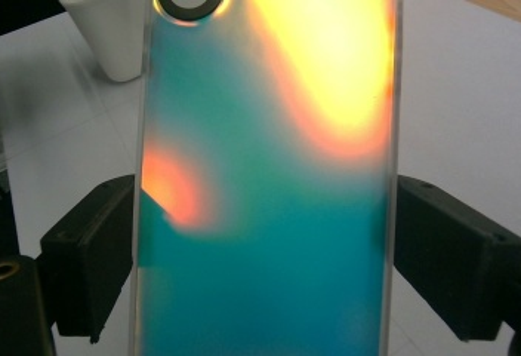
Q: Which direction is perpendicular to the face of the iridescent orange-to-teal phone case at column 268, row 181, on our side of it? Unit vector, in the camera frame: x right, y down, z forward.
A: (0.07, 0.01, -1.00)
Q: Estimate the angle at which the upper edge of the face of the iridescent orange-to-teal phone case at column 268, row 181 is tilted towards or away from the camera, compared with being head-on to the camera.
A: 1 deg towards
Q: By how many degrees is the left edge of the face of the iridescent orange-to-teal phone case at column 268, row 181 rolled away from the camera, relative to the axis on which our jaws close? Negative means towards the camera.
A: 2
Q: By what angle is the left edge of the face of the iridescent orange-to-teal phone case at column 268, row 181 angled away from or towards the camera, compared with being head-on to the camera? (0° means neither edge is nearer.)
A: 5 deg towards
